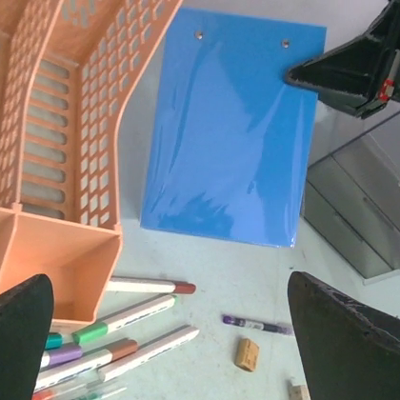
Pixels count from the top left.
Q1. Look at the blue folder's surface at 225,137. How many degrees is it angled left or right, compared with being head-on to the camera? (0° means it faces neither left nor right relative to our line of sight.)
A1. 5 degrees right

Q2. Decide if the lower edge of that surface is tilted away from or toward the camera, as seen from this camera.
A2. toward the camera

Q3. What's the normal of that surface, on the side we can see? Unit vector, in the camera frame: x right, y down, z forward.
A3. (0.03, -0.11, -0.99)

